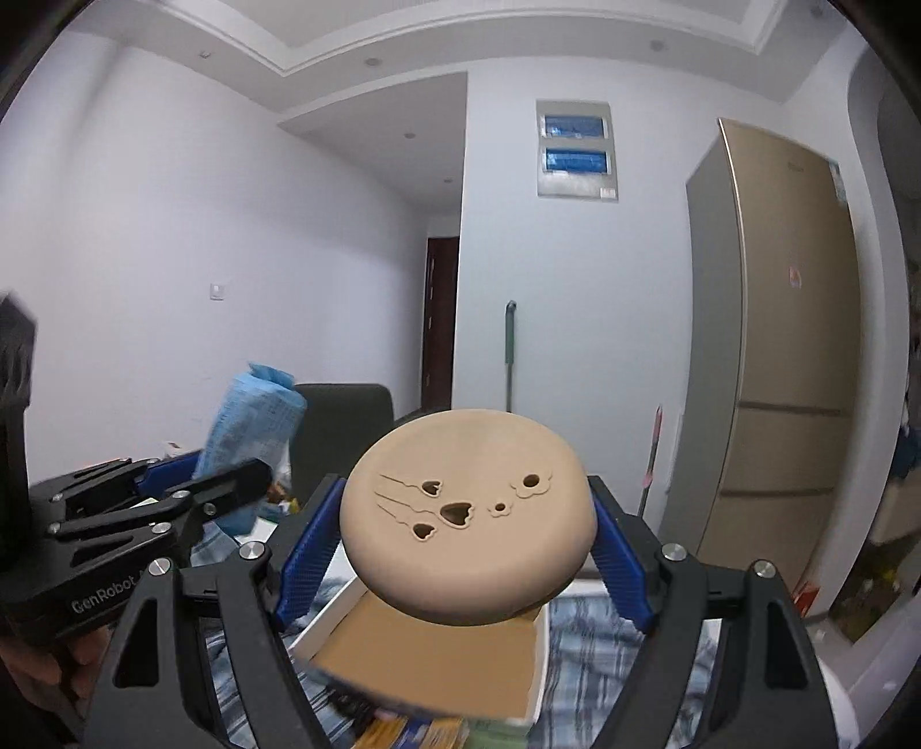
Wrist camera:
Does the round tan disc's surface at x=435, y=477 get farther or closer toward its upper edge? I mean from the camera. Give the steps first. Normal (right, down, forward): [-0.12, -0.85, -0.51]
Result: Farther.
